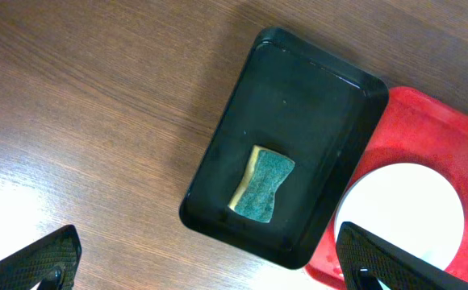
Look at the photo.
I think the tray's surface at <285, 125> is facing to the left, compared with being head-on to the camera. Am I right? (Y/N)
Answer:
N
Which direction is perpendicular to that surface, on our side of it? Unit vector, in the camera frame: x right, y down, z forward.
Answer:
(0.15, 0.08, -0.99)
